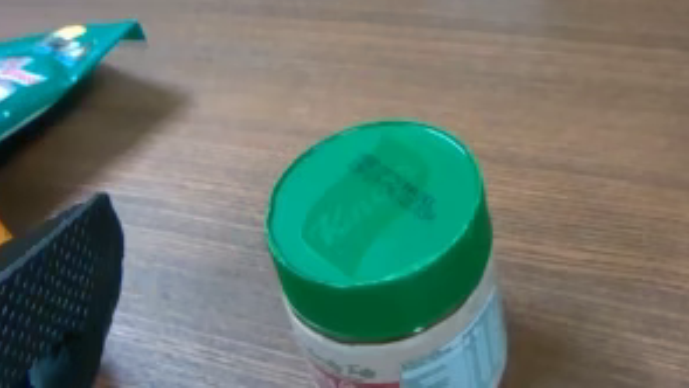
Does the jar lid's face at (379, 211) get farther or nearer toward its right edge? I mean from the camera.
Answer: nearer
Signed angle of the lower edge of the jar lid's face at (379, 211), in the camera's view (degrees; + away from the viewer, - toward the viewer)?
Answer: -43
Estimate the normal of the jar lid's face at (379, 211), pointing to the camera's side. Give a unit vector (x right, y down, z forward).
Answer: x=-0.21, y=-0.68, z=-0.70
